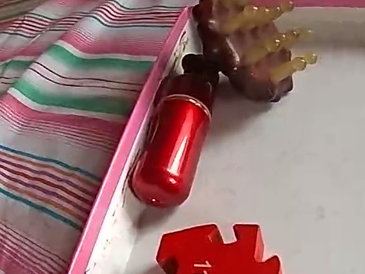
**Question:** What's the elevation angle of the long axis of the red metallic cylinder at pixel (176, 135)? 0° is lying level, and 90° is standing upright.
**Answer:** 4°.

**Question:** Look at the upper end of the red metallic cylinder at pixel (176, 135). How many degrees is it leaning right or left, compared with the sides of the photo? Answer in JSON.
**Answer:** {"direction": "right", "degrees": 16}

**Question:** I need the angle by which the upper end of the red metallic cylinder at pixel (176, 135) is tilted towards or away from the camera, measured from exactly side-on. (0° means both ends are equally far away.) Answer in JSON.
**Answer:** {"direction": "away", "degrees": 40}

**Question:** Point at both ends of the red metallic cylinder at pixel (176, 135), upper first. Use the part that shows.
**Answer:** (197, 64) and (156, 206)

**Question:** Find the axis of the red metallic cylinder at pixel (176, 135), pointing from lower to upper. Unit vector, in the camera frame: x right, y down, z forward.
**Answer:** x=0.21, y=-0.76, z=0.61

